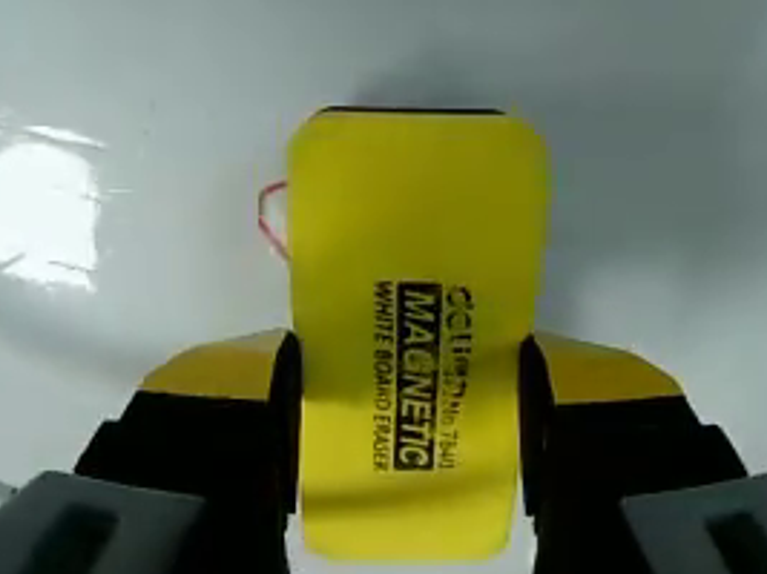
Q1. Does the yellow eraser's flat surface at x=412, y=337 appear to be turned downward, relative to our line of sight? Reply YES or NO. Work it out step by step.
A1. Normal (right, down, forward): (-0.05, 0.31, -0.95)
Result: YES

